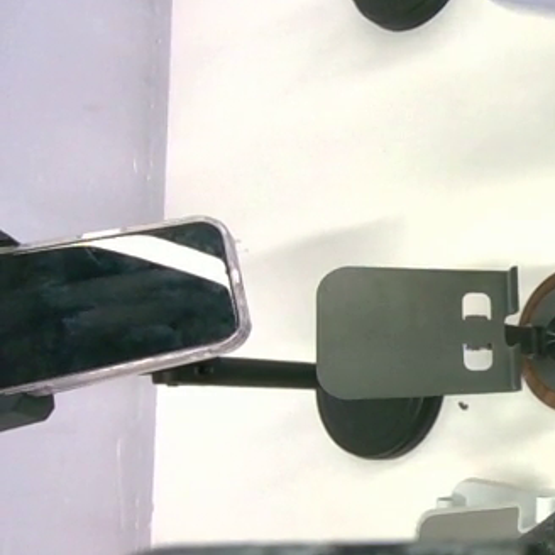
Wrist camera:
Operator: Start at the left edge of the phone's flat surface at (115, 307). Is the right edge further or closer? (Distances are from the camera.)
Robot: closer
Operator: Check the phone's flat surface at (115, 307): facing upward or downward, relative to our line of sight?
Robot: upward
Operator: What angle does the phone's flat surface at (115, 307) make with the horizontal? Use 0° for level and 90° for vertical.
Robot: 40°
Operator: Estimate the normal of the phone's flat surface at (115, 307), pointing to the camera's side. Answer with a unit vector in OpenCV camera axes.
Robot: [-0.24, -0.34, -0.91]
